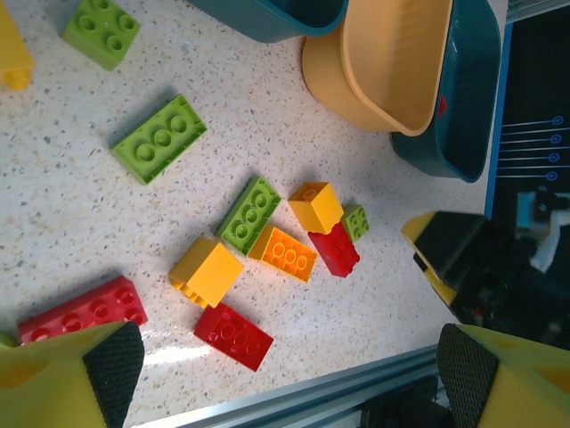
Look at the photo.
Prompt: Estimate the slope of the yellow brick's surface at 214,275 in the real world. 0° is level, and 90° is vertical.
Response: 1°

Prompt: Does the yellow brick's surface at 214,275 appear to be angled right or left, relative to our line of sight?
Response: right

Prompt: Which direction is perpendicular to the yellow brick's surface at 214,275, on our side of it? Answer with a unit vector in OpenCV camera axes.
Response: x=0.65, y=0.06, z=-0.76

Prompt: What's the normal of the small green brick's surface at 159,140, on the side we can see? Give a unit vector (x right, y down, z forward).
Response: x=0.66, y=0.04, z=-0.75

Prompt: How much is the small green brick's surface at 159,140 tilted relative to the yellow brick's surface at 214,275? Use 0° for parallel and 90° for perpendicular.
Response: 1°

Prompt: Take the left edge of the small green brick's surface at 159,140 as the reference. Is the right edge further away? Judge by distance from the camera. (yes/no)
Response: yes

